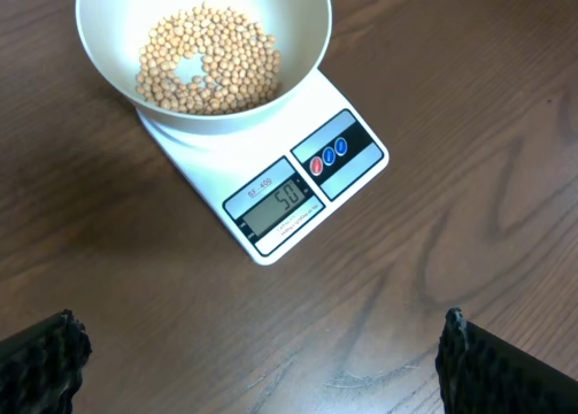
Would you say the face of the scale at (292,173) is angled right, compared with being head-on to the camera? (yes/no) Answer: yes
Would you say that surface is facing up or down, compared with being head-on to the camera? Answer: up
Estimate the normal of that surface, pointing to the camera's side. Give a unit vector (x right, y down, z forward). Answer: (0.24, -0.18, -0.95)
